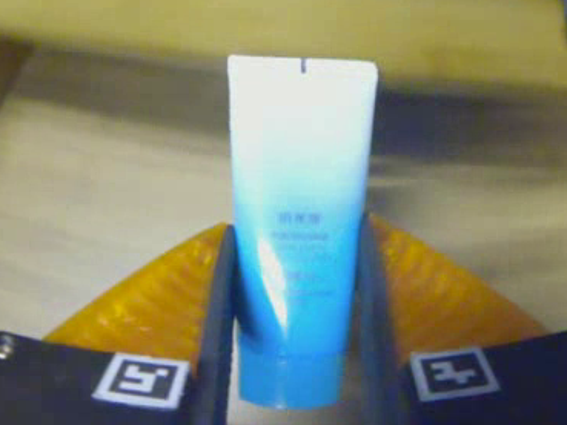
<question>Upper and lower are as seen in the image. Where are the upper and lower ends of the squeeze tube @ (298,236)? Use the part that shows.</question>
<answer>(307,58) and (288,410)</answer>
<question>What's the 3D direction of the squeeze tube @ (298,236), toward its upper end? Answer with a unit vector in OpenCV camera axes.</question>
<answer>[0.04, -0.95, -0.32]</answer>
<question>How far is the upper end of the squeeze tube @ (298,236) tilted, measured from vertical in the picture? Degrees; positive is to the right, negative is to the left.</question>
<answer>3</answer>
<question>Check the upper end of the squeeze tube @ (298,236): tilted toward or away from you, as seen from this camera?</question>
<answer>toward</answer>
